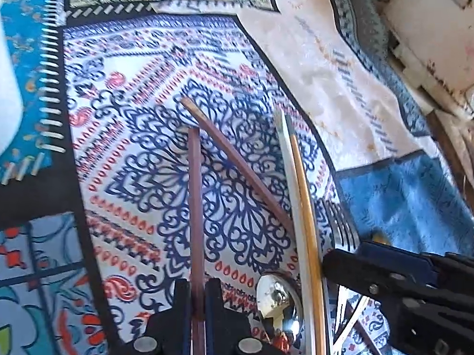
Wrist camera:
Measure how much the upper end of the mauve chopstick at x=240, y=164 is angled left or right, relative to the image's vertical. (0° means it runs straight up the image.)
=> 40 degrees left
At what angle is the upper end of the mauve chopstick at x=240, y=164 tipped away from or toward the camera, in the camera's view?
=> 12 degrees away
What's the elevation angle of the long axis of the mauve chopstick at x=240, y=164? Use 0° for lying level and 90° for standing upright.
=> 0 degrees
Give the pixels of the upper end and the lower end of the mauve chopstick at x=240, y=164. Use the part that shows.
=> x=182, y=96 and x=295, y=234
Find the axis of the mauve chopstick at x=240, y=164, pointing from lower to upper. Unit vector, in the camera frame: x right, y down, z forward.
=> x=-0.62, y=-0.77, z=0.17
